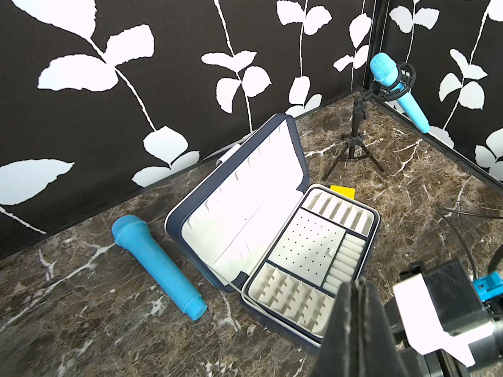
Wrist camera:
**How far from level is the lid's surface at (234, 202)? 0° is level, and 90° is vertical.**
75°.

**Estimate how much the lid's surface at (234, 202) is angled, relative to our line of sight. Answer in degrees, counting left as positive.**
-45

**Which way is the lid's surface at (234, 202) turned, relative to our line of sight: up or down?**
Down.

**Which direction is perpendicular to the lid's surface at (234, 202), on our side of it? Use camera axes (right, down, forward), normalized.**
x=0.73, y=0.21, z=-0.65

